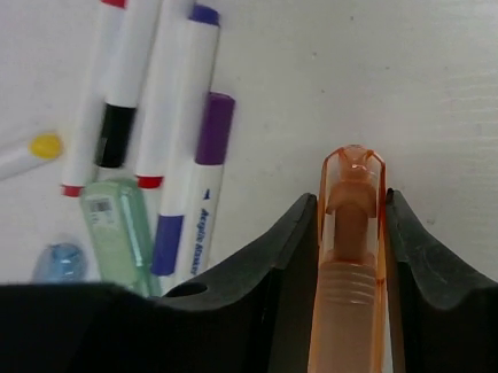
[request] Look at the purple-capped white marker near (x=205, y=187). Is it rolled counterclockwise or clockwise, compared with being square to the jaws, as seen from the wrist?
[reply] clockwise
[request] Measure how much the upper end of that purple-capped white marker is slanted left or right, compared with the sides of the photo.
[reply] 10 degrees right
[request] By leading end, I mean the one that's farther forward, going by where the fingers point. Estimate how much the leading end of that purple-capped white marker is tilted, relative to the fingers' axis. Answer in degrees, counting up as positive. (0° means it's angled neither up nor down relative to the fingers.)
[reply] 54
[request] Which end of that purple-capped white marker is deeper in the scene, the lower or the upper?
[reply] lower
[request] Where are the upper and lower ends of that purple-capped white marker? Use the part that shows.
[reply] (x=221, y=94) and (x=188, y=284)
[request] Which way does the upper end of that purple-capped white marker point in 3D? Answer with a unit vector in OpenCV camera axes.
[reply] (0.17, -0.91, -0.38)
